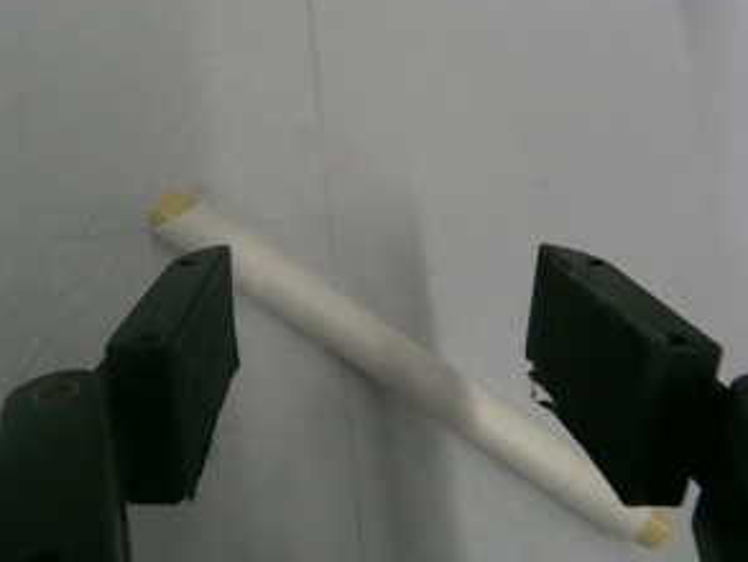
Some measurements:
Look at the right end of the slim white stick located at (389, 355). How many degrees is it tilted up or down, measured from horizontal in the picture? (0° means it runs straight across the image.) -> Down by 34 deg.
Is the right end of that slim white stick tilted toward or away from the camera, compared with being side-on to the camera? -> Away from the camera.
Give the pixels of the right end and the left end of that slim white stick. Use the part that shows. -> (664, 543) and (160, 198)
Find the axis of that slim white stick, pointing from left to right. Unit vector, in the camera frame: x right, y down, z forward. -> (0.82, 0.56, 0.11)
